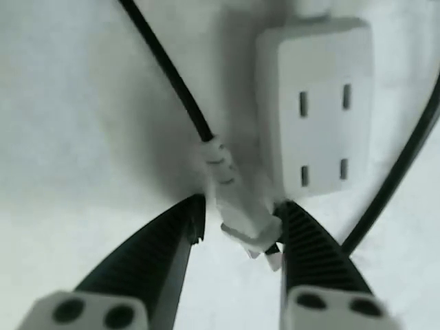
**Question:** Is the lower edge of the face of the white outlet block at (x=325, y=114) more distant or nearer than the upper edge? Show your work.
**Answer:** Normal (right, down, forward): (0.08, 0.42, -0.90)
Result: More distant.

